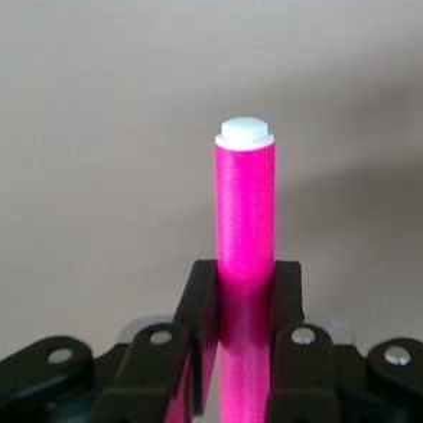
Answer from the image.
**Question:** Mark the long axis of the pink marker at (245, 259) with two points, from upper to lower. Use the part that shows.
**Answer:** (245, 117) and (246, 422)

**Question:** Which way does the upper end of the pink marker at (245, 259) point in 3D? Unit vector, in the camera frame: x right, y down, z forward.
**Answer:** (-0.03, -0.91, -0.42)

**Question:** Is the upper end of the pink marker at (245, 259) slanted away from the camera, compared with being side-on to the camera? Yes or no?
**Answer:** no

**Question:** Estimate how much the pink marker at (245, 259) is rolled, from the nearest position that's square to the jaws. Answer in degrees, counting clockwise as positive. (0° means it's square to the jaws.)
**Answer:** 2

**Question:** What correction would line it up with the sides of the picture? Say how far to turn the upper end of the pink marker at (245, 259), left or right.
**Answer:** 0°

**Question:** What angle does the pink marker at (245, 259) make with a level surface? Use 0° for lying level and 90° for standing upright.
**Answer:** 3°

